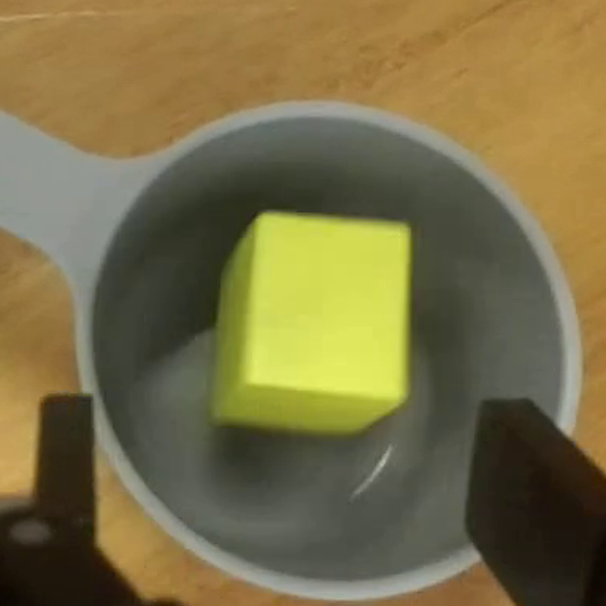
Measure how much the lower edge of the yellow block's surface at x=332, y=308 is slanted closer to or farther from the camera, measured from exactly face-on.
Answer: 9 degrees closer to the camera.
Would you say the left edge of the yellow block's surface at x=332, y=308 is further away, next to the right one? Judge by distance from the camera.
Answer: No.
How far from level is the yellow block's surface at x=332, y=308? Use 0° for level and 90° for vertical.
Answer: 5 degrees.
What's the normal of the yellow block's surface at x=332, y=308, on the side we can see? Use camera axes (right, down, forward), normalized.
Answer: x=0.16, y=-0.17, z=-0.97
